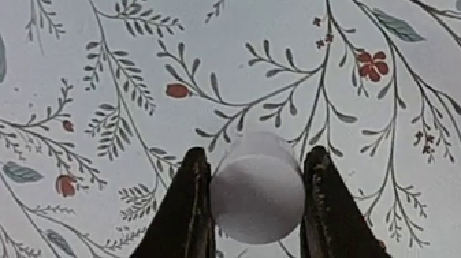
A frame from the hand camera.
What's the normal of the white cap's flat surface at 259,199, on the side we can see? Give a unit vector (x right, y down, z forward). (-0.09, 0.36, -0.93)
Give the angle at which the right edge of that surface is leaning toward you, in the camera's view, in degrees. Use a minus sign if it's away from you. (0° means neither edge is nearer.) 2
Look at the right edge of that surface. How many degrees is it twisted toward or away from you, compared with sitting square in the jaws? 2 deg toward me
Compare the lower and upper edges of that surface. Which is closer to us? the upper edge
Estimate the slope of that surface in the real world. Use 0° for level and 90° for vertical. 12 deg
